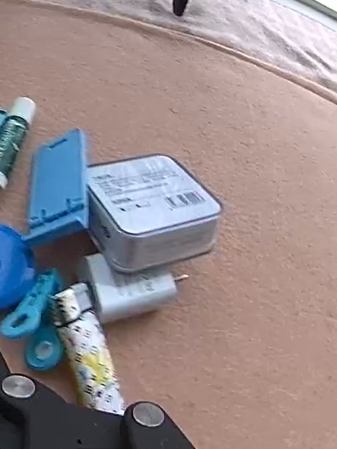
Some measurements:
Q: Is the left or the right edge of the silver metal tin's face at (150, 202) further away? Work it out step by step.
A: Normal (right, down, forward): (0.19, -0.80, -0.57)
Result: the right edge
